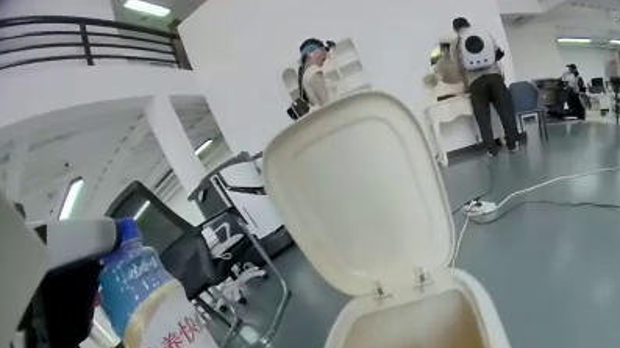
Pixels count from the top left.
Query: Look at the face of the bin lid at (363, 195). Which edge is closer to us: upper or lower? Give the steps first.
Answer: Normal (right, down, forward): [-0.33, 0.29, -0.90]
Result: Upper
